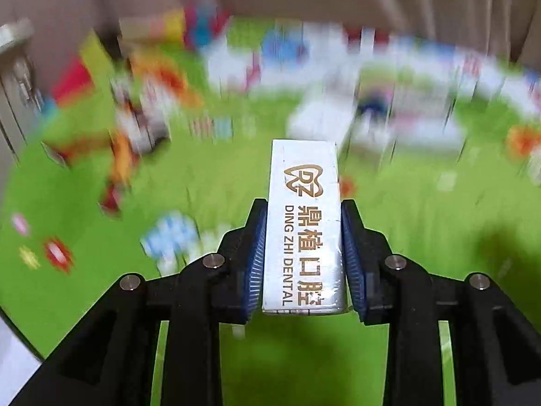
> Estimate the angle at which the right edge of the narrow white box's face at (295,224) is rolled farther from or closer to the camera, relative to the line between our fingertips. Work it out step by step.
Normal (right, down, forward): x=-0.11, y=-0.42, z=-0.90
Line between the fingertips: x=1.00, y=0.02, z=-0.09
Result: Closer to the camera by 2°
